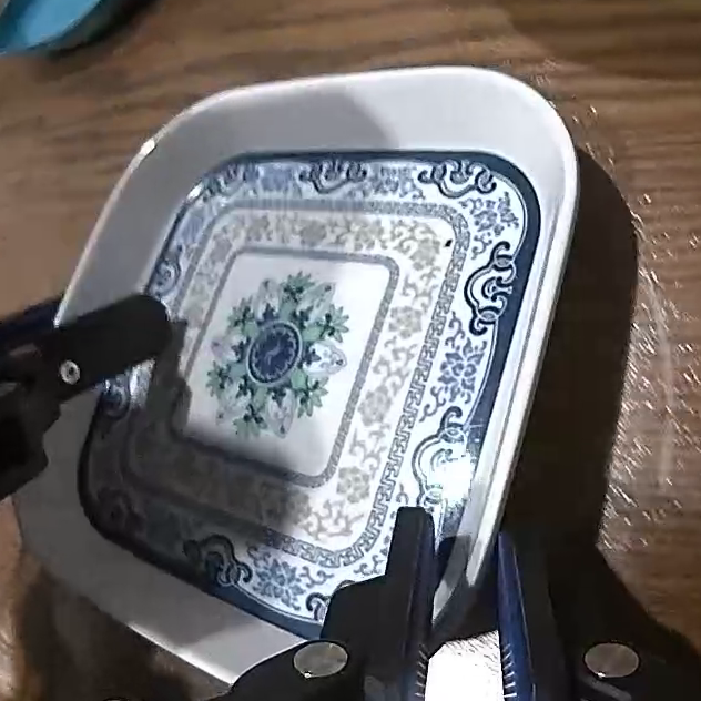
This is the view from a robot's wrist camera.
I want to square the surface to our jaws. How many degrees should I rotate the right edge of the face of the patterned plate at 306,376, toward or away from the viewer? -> Turn it away from the viewer by 21°
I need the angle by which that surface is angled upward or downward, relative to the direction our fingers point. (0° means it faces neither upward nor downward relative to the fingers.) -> Upward by 32°
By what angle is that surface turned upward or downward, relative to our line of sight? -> Upward by 18°
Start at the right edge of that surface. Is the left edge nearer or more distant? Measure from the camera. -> More distant
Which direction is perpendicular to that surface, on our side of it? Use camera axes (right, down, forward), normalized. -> x=-0.50, y=-0.28, z=-0.82
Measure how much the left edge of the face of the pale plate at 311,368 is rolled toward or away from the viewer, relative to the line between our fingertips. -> Away from the viewer by 21°
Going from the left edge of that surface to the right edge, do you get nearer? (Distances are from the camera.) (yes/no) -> Yes
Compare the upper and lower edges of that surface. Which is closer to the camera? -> The lower edge
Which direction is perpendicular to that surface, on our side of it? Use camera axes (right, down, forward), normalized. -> x=-0.50, y=-0.28, z=-0.82
